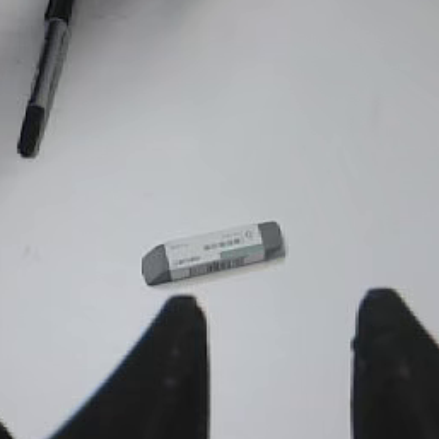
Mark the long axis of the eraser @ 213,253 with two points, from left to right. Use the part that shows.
141,267 and 283,239

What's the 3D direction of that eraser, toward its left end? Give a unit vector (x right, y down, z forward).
x=-0.98, y=0.18, z=-0.10

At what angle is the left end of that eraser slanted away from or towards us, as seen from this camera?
Towards us by 5°.

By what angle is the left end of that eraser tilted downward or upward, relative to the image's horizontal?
Downward by 11°.

